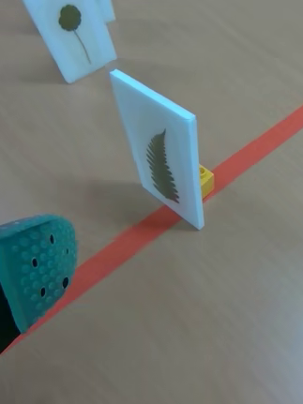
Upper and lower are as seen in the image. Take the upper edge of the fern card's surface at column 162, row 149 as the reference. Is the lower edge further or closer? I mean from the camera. Further.
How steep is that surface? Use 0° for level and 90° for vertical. 87 deg.
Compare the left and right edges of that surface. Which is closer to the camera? Right.
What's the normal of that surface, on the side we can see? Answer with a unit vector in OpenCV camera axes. x=-0.70, y=0.63, z=-0.33
